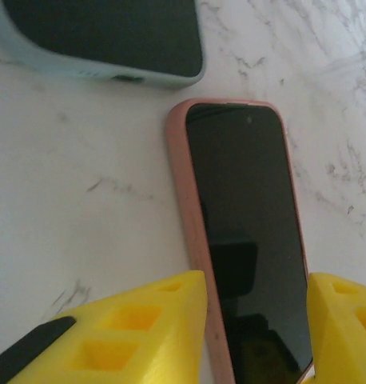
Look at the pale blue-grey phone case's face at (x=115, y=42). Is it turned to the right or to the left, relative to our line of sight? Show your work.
Normal (right, down, forward): [0.62, -0.08, -0.78]
Result: right
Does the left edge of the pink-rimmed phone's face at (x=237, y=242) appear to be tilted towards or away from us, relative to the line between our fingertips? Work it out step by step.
Normal (right, down, forward): [0.62, -0.08, -0.78]
Line between the fingertips: [0.97, 0.01, -0.24]
Result: towards
